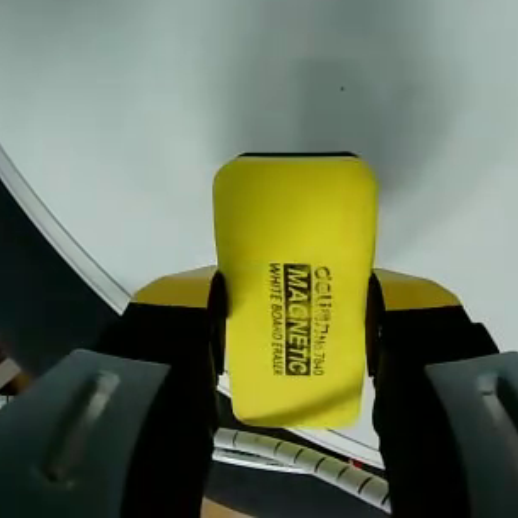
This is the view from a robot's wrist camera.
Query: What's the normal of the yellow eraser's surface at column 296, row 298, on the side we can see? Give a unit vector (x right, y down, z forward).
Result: (-0.15, 0.35, -0.93)
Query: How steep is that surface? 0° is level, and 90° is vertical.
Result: 2 deg
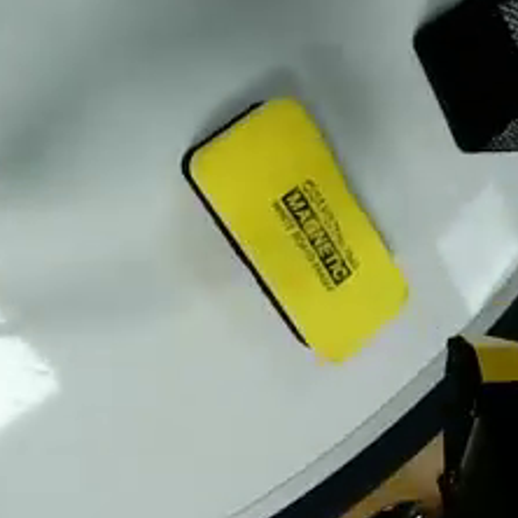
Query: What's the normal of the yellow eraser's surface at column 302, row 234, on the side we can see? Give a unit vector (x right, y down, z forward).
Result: (0.31, 0.20, -0.93)
